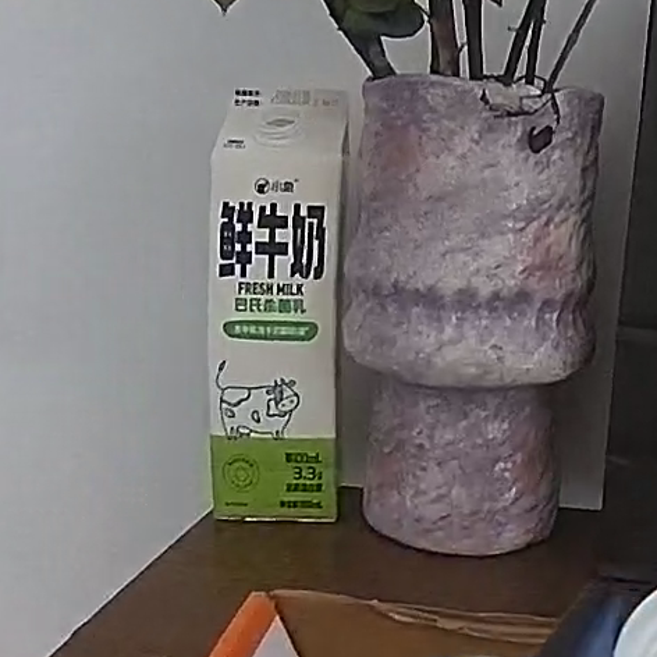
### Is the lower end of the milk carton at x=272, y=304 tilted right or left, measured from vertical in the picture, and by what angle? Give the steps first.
Ends: lower x=275, y=520; upper x=283, y=87
Result: left by 1°

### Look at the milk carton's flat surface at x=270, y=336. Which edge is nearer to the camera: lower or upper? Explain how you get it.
Normal (right, down, forward): [-0.09, 0.17, -0.98]
Result: the upper edge

